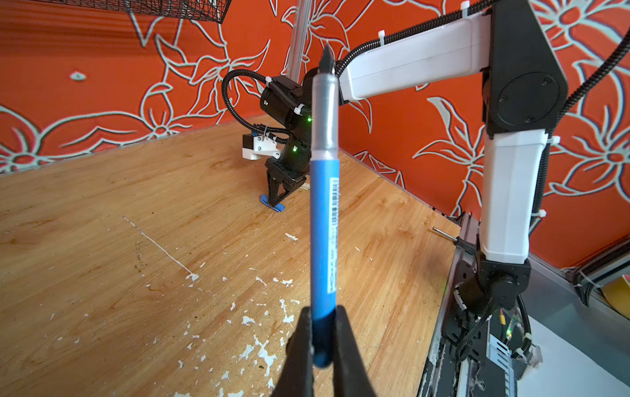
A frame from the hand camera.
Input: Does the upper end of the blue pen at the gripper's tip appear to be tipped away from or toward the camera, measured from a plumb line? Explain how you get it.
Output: Ends: upper (327, 45); lower (322, 367)
Axis, lower to upper (right, down, forward): x=0.01, y=-0.99, z=-0.12
Up: x=0.23, y=-0.72, z=-0.65
Result: away from the camera
